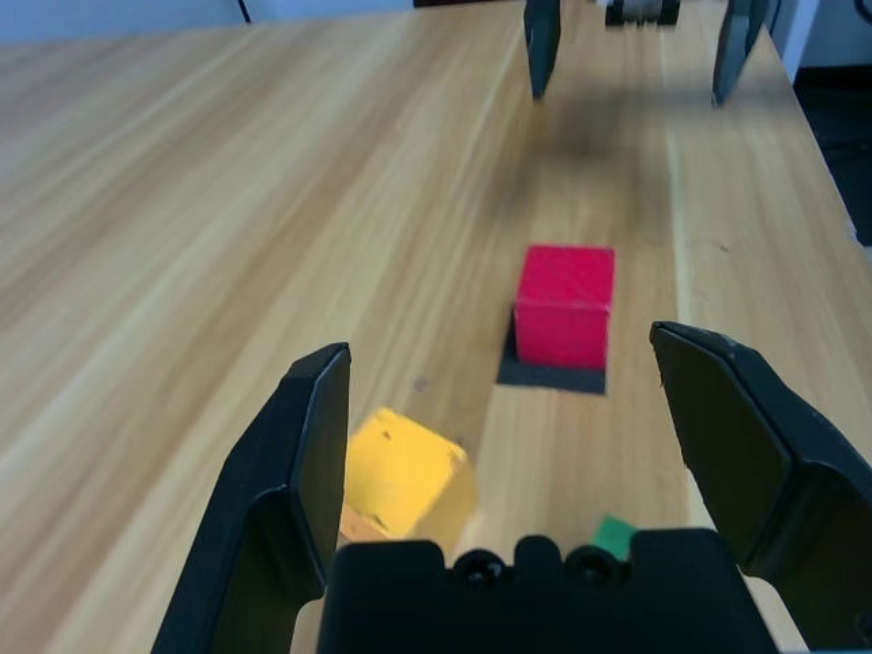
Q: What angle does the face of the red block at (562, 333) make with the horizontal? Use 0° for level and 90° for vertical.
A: 90 deg
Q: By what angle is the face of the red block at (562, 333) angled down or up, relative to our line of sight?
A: 46 deg down
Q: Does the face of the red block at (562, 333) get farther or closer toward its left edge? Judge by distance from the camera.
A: farther
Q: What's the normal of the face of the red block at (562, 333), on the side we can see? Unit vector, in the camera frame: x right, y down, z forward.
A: x=-0.26, y=0.71, z=-0.66
